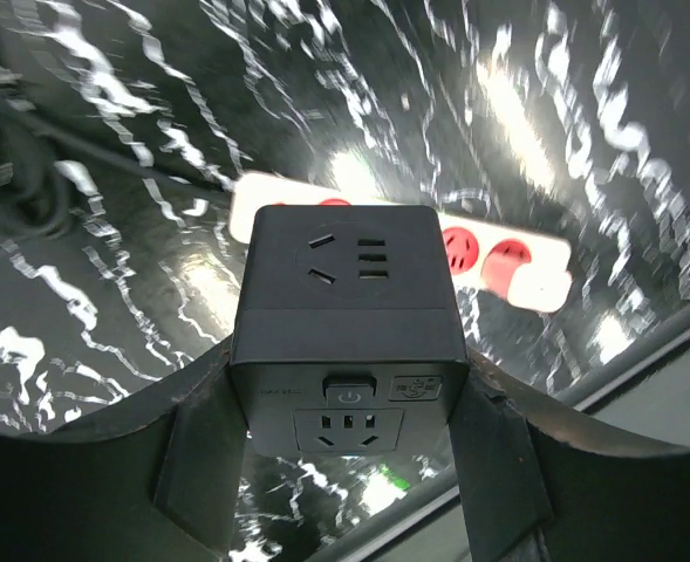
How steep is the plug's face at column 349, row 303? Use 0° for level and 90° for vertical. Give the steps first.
Normal (right, down, forward): x=0.01, y=-0.64, z=-0.77
Up: x=0.16, y=0.25, z=-0.95
Result: 55 deg
